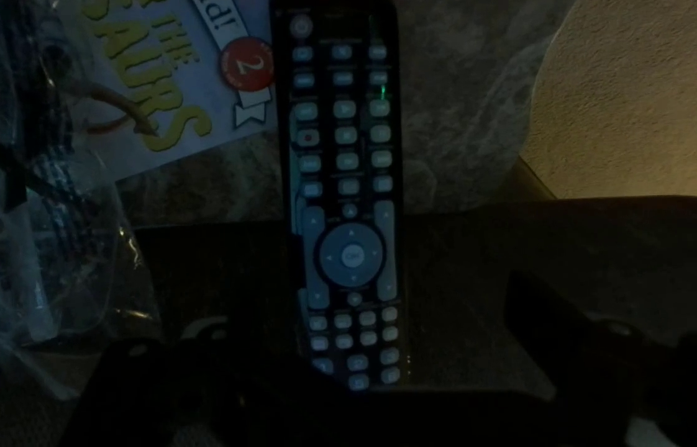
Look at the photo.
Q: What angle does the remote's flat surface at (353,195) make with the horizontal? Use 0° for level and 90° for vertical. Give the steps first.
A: Normal (right, down, forward): x=0.26, y=0.12, z=-0.96
Up: x=0.25, y=0.69, z=-0.68
Result: 38 degrees
